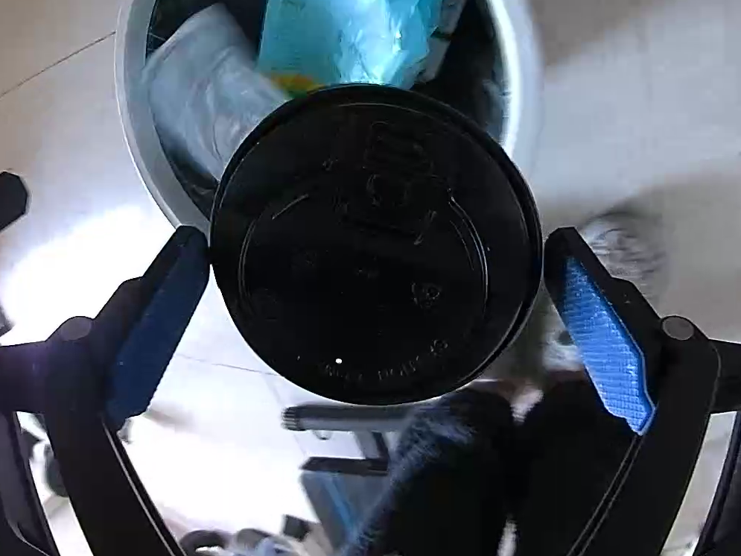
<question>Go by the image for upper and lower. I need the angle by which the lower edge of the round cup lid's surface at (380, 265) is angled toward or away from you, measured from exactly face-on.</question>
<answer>Away by 20°</answer>
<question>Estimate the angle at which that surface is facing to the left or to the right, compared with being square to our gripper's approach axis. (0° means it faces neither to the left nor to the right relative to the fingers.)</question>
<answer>Left by 5°</answer>
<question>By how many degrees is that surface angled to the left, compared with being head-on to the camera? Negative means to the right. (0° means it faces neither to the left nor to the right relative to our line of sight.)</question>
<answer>5</answer>
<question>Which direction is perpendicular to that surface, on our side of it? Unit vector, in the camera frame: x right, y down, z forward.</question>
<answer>x=-0.10, y=0.37, z=-0.92</answer>
